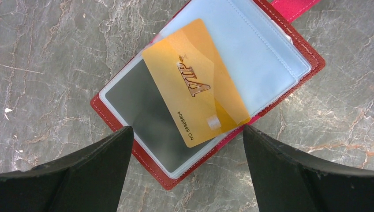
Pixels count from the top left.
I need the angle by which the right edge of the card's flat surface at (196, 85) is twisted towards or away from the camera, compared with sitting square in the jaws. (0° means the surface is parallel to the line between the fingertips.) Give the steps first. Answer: Normal (right, down, forward): [-0.21, 0.09, -0.97]
Line between the fingertips: [1.00, -0.01, -0.01]
Result: 11° towards
